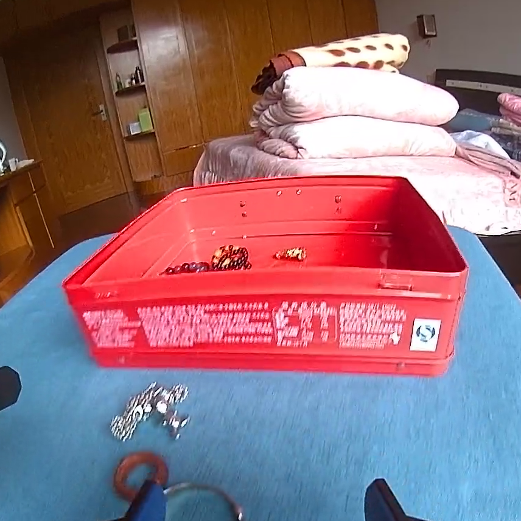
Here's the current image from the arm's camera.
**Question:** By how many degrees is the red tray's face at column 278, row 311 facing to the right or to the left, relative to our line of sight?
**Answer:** 10° left

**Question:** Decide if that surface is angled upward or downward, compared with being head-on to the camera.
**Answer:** Down

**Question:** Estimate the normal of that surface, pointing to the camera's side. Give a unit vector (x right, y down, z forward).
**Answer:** [-0.18, 0.42, -0.89]

